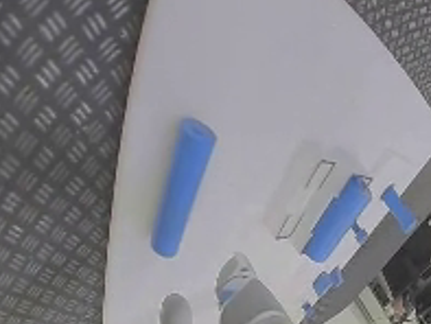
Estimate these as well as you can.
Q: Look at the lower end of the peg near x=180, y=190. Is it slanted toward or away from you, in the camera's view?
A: Away from me
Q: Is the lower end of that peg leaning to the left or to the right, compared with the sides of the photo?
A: To the left
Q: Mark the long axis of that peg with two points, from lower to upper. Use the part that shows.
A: x=162, y=257 and x=201, y=122
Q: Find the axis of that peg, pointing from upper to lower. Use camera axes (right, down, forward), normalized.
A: [-0.36, 0.85, 0.38]
